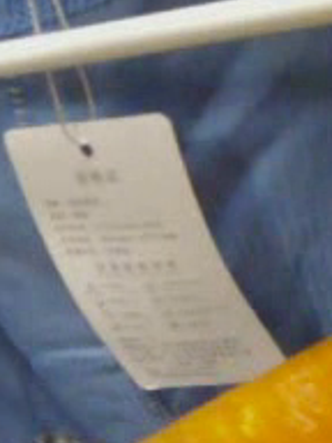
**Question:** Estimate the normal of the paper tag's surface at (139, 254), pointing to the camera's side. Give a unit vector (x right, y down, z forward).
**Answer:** x=-0.32, y=0.45, z=-0.84

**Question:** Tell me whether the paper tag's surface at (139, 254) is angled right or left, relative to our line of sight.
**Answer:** Left.

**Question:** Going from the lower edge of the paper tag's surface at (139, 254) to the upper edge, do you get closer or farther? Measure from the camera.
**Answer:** Closer.

